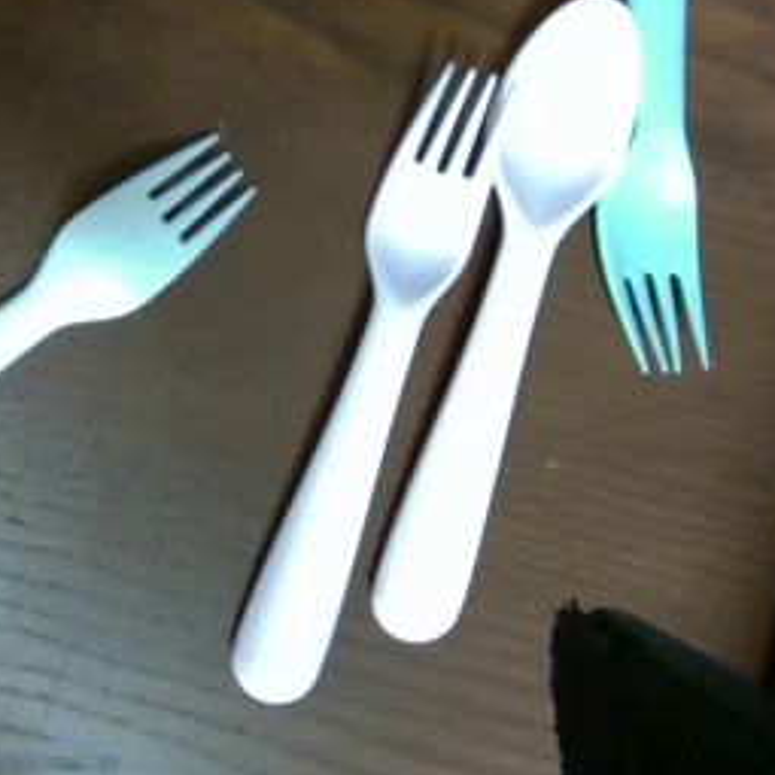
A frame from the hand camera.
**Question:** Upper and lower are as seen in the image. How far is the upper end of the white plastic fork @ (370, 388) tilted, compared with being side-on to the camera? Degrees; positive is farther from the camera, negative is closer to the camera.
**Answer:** -4

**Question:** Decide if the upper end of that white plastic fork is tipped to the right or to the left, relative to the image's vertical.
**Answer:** Right.

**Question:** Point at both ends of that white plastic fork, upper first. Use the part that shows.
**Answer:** (471, 69) and (267, 703)

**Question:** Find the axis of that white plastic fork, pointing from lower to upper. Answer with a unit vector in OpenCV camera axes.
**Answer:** [0.30, -0.95, -0.06]

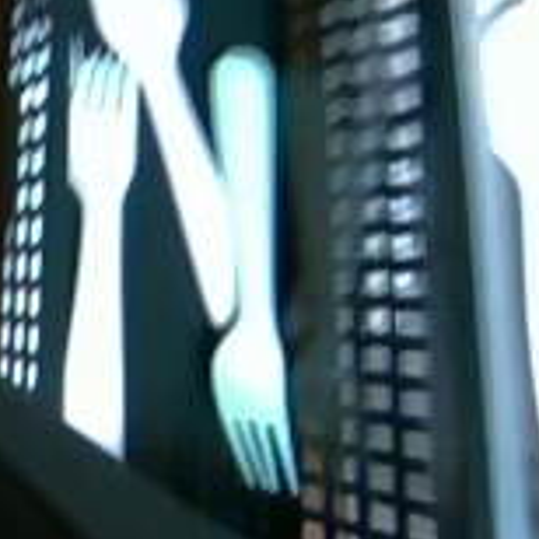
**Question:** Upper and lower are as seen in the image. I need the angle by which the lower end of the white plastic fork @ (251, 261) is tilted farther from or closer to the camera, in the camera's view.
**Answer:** Closer by 6°.

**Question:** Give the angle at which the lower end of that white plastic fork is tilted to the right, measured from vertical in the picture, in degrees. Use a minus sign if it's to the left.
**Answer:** 1

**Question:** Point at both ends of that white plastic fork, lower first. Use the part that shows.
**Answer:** (257, 491) and (246, 47)

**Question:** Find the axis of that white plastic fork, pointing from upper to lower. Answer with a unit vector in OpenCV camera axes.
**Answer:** [-0.05, 0.99, -0.10]

